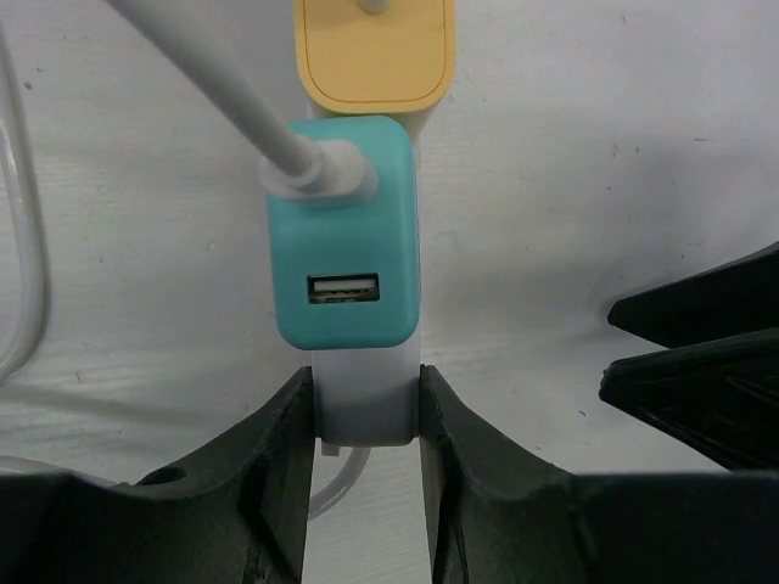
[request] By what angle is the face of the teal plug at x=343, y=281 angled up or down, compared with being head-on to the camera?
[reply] Down by 12°
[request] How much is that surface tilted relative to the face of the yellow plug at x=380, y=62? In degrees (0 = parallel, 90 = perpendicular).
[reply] 11°
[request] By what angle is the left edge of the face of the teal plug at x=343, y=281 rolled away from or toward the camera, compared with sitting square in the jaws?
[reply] Toward the camera by 2°
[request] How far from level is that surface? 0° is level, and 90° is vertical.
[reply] 18°
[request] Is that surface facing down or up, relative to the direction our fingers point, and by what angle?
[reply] Up by 34°
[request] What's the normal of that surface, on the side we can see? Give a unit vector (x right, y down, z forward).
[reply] [0.04, 0.23, -0.97]
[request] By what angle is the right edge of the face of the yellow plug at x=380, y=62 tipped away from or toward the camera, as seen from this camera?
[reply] Away from the camera by 3°
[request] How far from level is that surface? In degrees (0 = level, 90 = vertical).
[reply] 15°
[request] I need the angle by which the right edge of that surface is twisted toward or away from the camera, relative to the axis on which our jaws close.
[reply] Away from the camera by 4°
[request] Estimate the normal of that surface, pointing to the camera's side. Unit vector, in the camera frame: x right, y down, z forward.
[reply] [0.07, 0.05, -1.00]
